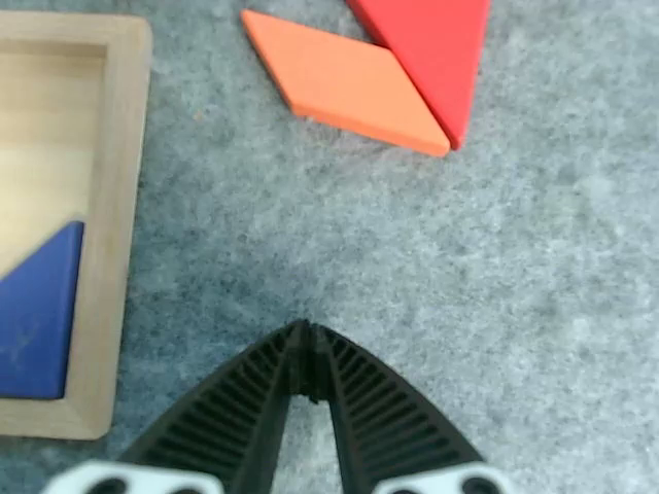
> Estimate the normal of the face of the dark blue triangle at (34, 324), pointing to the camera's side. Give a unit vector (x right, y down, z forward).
[0.00, -0.16, -0.99]
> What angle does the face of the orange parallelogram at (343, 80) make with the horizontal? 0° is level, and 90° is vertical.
1°
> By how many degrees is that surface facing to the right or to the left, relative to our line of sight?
To the right by 2°
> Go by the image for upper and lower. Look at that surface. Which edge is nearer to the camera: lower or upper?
The lower edge
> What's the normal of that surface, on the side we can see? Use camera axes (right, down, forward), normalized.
[0.00, -0.16, -0.99]
